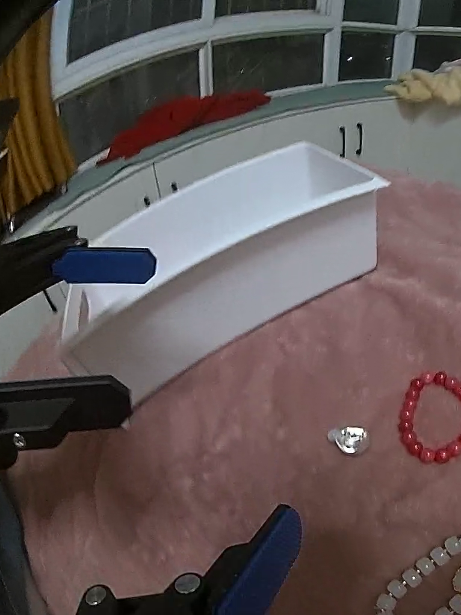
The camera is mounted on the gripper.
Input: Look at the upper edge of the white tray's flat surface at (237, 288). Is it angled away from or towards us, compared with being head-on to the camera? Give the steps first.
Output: Normal (right, down, forward): x=0.32, y=0.56, z=-0.76
Result: towards
